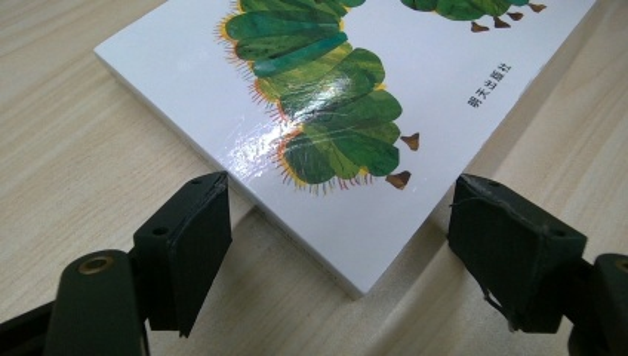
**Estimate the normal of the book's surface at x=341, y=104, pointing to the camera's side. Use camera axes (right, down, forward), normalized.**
[0.02, -0.39, -0.92]

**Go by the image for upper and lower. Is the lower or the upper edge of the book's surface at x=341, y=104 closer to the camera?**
Lower.

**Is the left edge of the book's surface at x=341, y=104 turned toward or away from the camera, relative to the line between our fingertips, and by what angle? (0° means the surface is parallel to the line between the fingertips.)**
1 degree toward.

